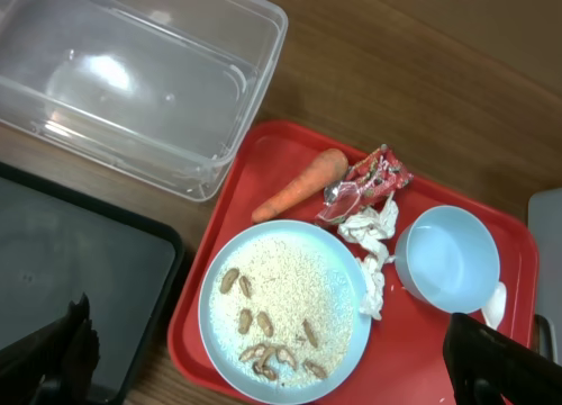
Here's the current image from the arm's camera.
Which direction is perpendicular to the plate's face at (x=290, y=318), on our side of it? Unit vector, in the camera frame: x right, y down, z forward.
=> x=0.23, y=-0.24, z=-0.94
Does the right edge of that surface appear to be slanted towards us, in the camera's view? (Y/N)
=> N
